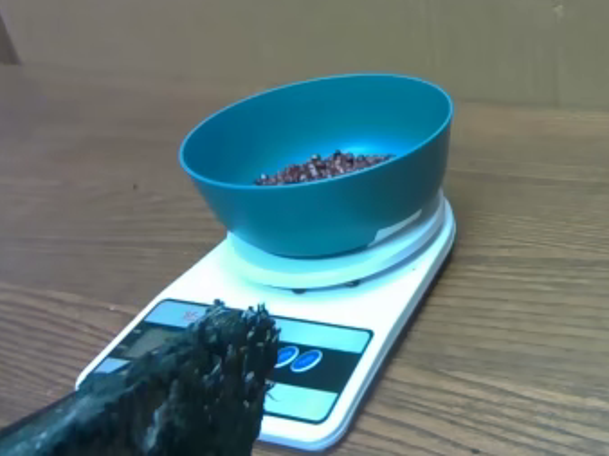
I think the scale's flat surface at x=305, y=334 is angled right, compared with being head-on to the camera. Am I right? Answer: no
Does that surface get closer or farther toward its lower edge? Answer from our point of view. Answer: closer
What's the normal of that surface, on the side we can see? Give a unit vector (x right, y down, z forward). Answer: (-0.26, -0.77, -0.58)
